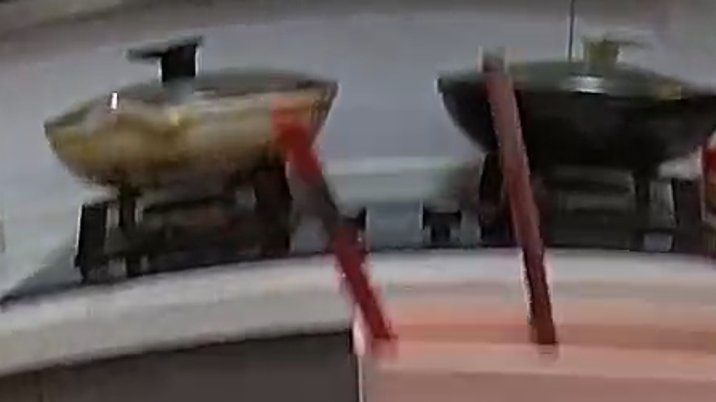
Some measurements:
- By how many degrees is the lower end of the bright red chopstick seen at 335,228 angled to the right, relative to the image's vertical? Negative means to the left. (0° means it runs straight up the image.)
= 24
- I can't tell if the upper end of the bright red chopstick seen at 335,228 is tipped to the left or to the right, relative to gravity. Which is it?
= left
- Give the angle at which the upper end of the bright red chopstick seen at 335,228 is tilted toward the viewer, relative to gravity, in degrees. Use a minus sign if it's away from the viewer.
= 14
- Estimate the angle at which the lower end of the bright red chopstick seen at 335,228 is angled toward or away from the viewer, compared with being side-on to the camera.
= 21 degrees away
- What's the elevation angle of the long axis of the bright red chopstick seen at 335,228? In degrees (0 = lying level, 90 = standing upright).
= 66 degrees
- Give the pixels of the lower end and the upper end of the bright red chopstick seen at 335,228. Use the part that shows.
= 387,345 and 282,113
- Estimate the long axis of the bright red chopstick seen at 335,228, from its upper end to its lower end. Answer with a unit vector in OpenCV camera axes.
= x=0.36, y=0.87, z=0.34
